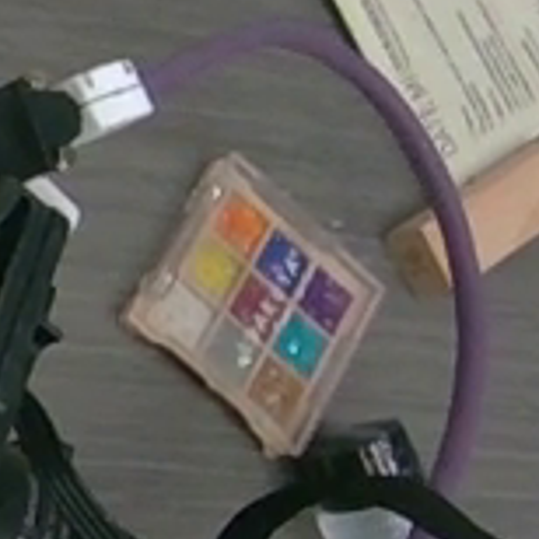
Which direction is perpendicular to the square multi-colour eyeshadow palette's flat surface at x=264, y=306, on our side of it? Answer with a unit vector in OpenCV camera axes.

x=0.72, y=-0.20, z=-0.67

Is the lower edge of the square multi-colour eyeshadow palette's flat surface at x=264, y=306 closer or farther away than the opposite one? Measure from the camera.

Closer

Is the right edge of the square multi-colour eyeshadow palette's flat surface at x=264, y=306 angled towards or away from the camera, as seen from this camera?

Away

